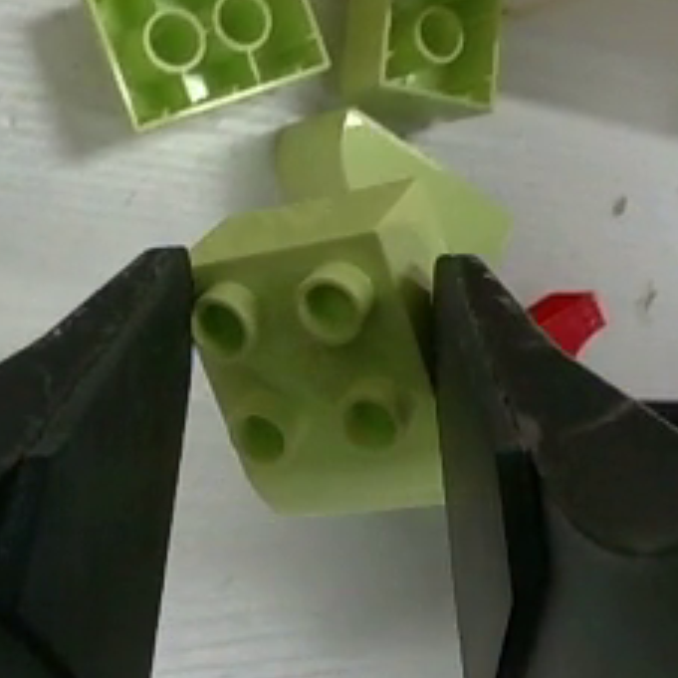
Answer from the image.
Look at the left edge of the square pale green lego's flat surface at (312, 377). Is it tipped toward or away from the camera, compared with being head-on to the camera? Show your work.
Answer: Normal (right, down, forward): (-0.23, 0.41, -0.88)
Result: Away from the camera.
